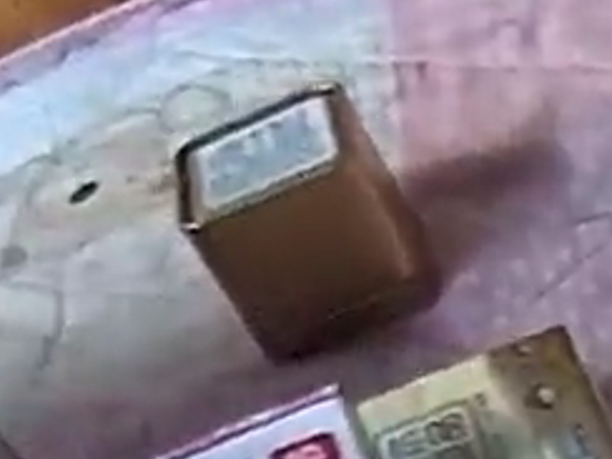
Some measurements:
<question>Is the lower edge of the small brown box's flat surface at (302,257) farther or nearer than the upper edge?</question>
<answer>farther</answer>
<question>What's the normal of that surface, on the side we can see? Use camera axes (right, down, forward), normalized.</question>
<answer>x=0.05, y=0.45, z=-0.89</answer>
